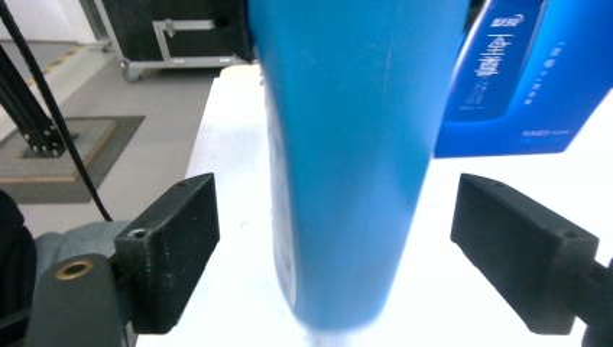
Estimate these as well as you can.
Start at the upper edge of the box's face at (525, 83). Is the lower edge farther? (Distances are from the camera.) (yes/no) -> Yes
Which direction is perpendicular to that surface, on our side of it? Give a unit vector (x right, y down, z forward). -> (0.06, 0.68, -0.73)
